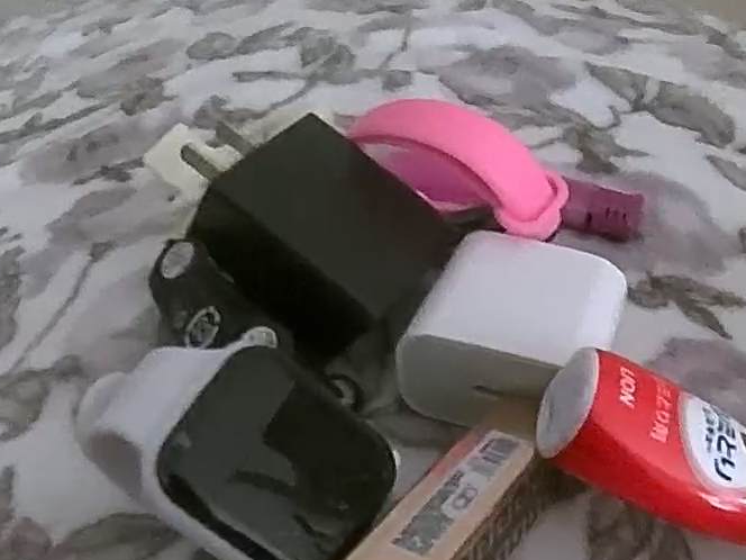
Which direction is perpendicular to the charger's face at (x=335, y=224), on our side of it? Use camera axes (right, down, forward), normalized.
[0.38, -0.45, -0.81]
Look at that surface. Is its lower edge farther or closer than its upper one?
closer
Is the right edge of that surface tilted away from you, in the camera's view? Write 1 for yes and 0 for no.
1
